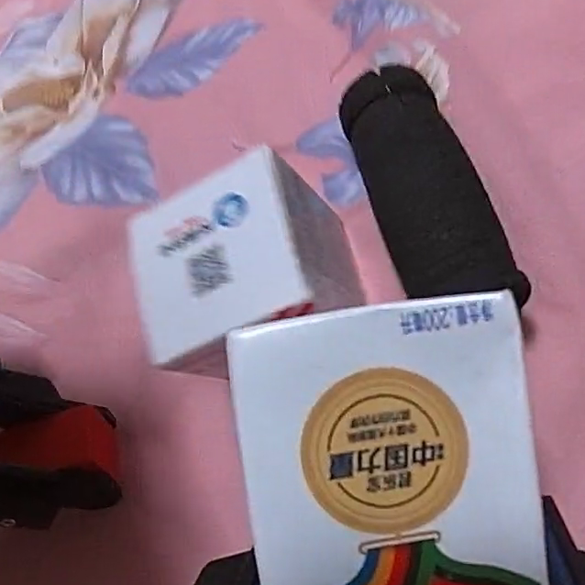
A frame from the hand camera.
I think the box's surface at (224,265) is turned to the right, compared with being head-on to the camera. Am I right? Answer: No
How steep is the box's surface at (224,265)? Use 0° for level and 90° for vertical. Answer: 10 degrees
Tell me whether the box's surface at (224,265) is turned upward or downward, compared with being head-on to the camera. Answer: Upward
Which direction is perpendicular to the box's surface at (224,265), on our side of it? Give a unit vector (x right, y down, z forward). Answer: [-0.37, -0.25, -0.89]
